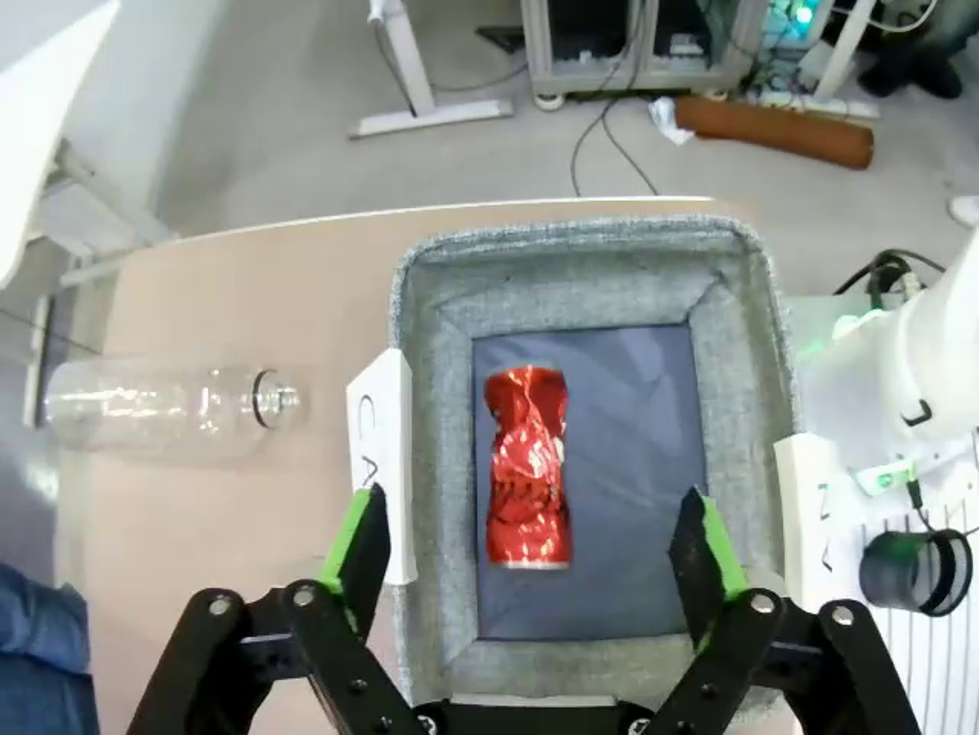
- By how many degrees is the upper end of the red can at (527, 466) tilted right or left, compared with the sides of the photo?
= right by 1 degree
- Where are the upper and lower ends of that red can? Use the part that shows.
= (528, 365) and (526, 566)
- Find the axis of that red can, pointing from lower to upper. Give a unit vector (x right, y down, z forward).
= [0.02, -0.95, 0.30]
